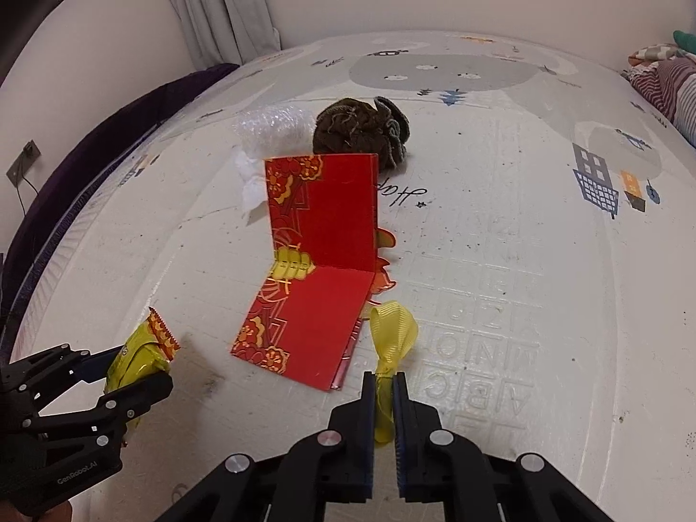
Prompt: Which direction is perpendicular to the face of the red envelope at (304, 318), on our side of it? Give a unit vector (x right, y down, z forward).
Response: [-0.23, -0.61, -0.76]

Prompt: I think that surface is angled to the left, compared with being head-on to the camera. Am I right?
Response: yes

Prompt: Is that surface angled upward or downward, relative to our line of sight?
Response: up

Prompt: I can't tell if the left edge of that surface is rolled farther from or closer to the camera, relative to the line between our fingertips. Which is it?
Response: farther

